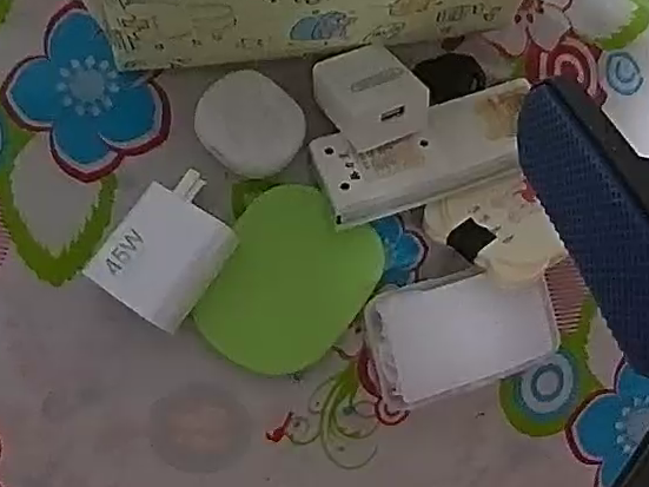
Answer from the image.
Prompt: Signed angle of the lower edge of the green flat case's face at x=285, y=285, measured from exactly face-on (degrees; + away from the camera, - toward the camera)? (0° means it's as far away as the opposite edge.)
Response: -2

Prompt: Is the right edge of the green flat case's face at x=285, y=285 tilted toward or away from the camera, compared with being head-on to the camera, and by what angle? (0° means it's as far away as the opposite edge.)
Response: 5° away

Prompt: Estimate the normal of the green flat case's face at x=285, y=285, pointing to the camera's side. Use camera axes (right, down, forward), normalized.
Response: (0.14, -0.10, -0.98)

